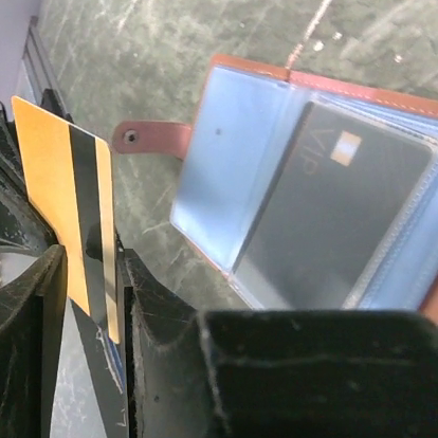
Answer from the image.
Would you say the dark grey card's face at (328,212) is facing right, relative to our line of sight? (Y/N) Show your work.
Normal (right, down, forward): x=-0.78, y=-0.04, z=-0.63
Result: N
